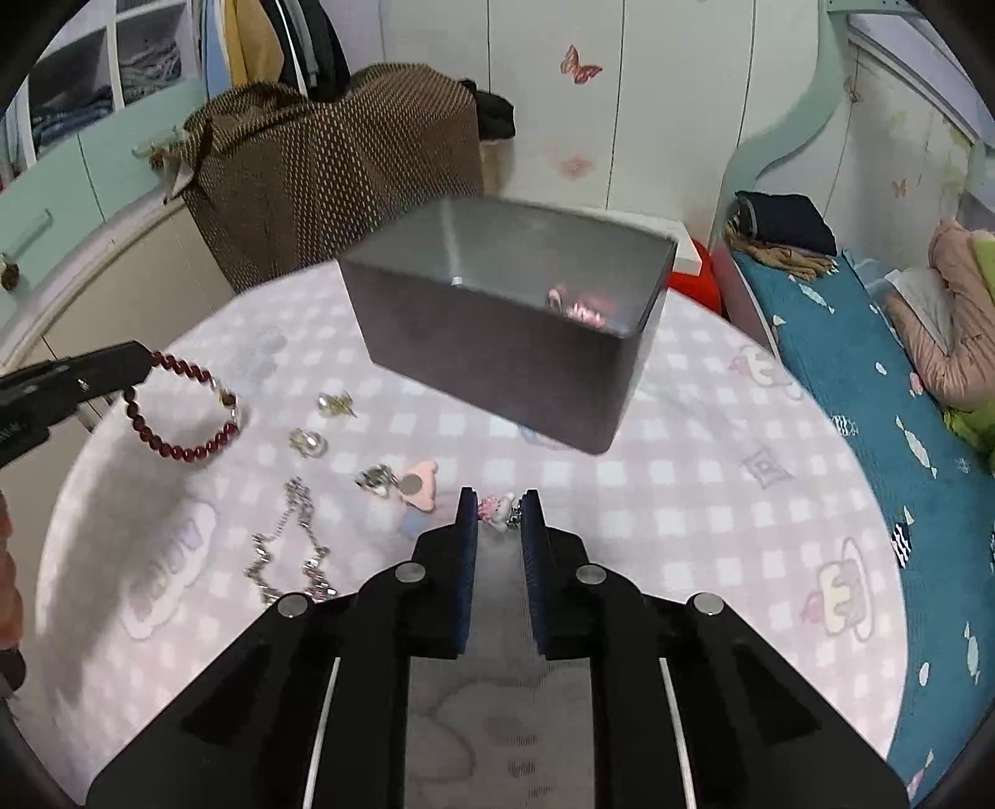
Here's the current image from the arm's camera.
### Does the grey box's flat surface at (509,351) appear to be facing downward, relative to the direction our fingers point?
yes

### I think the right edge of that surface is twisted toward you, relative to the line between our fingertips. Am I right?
yes

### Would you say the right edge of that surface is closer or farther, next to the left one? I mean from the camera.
closer

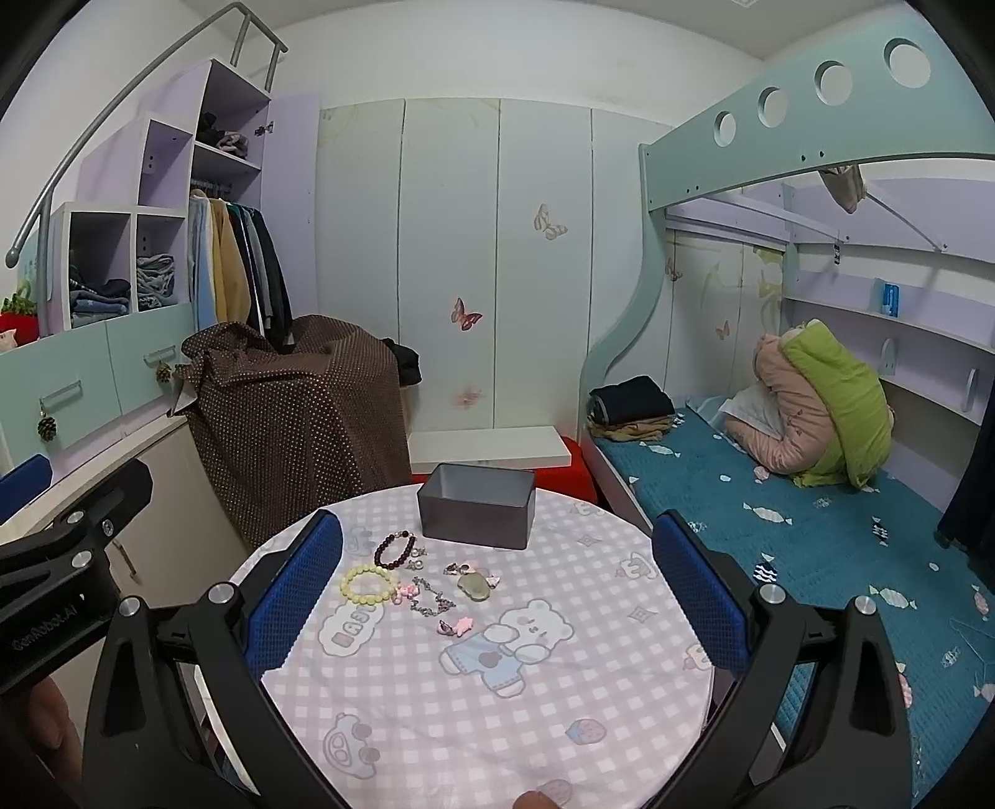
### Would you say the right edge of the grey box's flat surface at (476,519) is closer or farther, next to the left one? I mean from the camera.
closer

